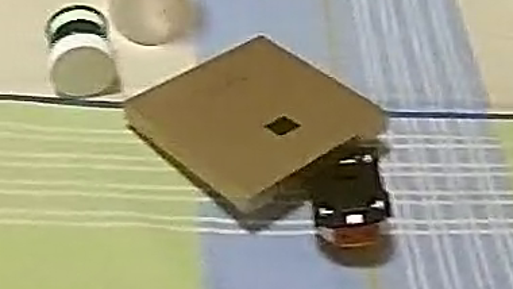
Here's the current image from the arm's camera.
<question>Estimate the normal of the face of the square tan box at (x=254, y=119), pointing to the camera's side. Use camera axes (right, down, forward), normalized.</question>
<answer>x=0.00, y=-0.76, z=-0.65</answer>
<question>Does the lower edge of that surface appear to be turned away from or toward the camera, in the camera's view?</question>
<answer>toward the camera</answer>
